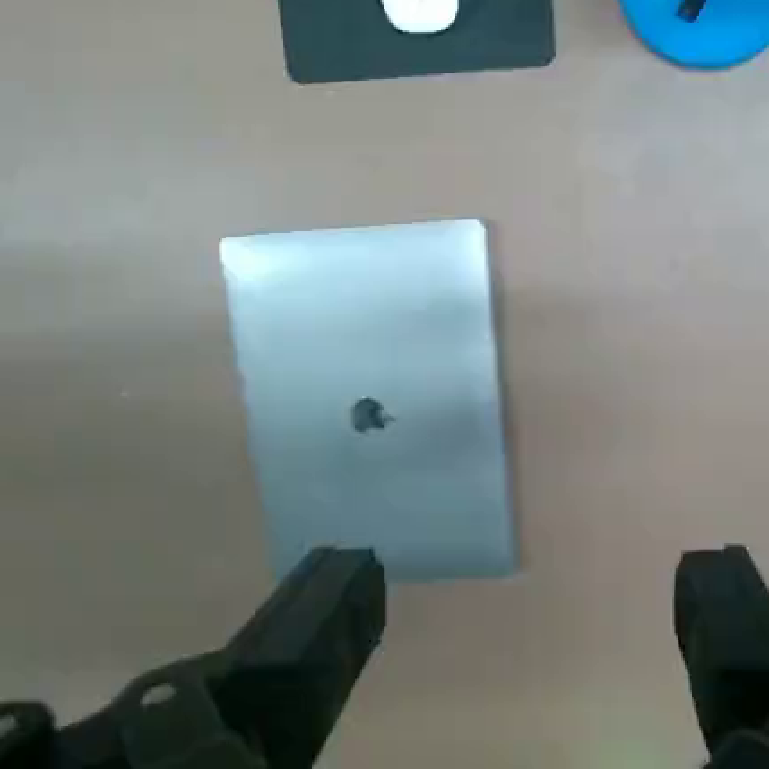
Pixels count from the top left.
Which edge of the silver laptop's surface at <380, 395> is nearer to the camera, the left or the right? Right
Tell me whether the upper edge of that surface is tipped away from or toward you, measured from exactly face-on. Toward
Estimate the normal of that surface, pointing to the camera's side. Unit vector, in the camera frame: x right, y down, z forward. x=-0.28, y=0.23, z=-0.93
